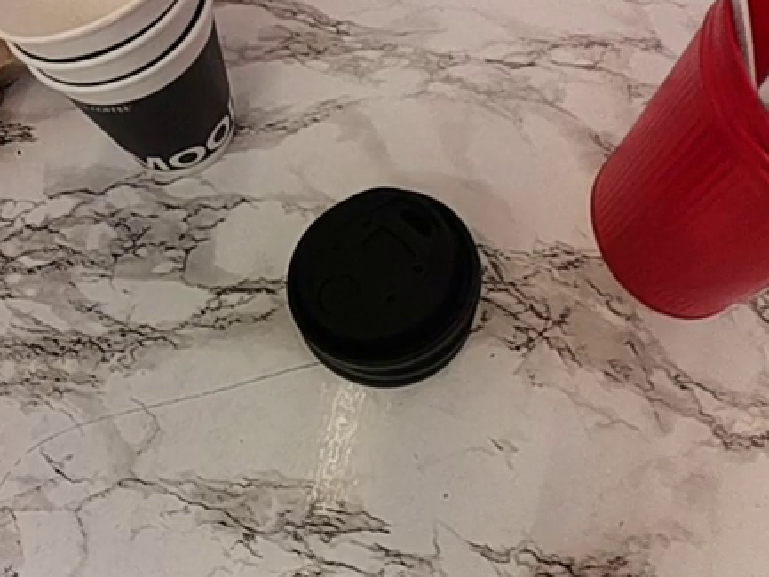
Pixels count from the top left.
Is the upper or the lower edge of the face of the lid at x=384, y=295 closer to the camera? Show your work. Normal (right, down, forward): (-0.23, -0.35, -0.91)
Result: The lower edge
